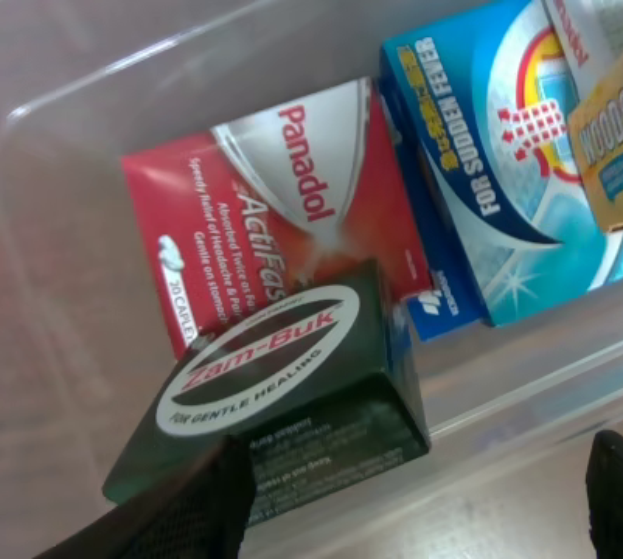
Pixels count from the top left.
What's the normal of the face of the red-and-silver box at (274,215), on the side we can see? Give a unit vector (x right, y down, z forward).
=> (-0.17, -0.08, -0.98)
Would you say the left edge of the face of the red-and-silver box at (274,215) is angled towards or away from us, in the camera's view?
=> Away
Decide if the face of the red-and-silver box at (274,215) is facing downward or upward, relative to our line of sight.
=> Up
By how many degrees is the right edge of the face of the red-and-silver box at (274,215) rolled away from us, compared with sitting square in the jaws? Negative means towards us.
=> 1
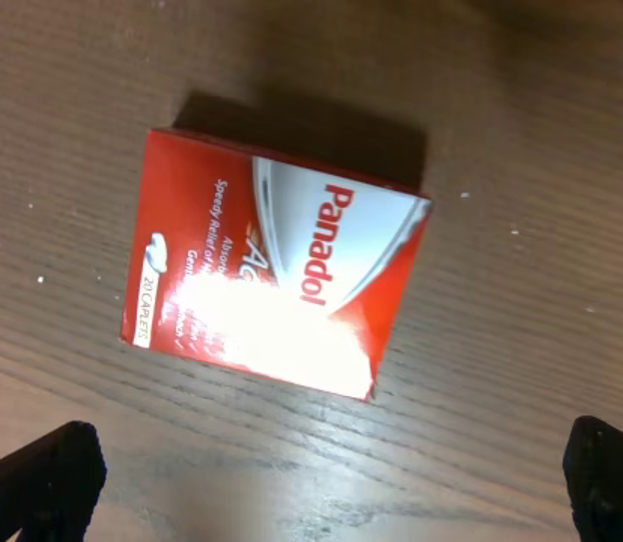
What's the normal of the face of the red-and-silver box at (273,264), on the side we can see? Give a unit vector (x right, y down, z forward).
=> (-0.06, 0.27, -0.96)
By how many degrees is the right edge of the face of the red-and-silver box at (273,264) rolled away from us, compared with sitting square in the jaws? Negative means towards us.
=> -2
